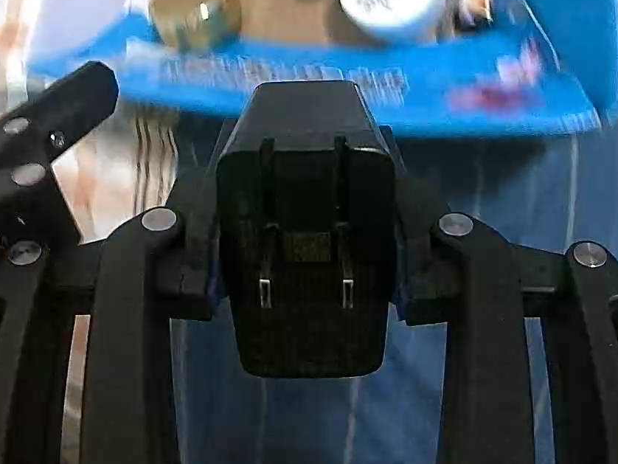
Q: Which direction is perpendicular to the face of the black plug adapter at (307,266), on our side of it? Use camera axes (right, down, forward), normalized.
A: [-0.04, 0.42, -0.91]
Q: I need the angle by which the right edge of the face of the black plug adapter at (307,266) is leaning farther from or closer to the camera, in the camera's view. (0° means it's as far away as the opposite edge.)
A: Closer by 3 degrees.
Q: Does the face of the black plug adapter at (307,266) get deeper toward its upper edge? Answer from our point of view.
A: No.
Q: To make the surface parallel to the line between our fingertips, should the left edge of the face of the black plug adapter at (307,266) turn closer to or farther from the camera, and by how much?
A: Turn it closer to the camera by 3 degrees.
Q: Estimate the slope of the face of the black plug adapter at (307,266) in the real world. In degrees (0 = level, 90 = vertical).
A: 21 degrees.
